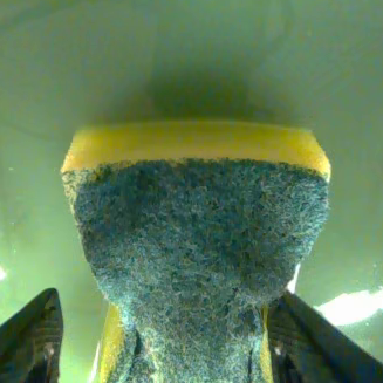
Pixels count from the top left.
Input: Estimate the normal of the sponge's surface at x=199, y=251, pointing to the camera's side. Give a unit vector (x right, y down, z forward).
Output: [0.06, 0.46, -0.88]
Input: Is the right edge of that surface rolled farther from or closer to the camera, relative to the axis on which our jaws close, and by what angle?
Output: Farther by 1 degree
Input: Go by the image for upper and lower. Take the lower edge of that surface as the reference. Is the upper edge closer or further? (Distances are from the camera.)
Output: Closer
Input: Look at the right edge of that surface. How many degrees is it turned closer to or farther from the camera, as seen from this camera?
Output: Farther by 6 degrees
